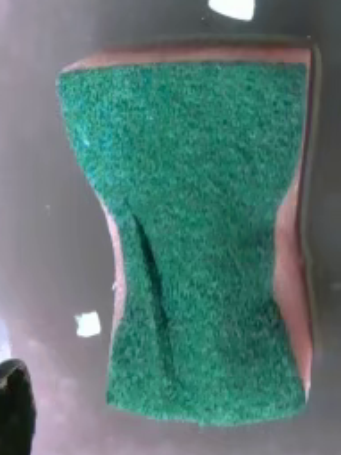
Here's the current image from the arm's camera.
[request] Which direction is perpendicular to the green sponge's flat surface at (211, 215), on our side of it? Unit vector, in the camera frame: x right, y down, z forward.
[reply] (-0.12, 0.36, -0.93)
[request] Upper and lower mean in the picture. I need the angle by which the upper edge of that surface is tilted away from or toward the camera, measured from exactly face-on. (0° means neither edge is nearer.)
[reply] Toward by 20 degrees
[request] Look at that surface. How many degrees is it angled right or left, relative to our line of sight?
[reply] Left by 3 degrees
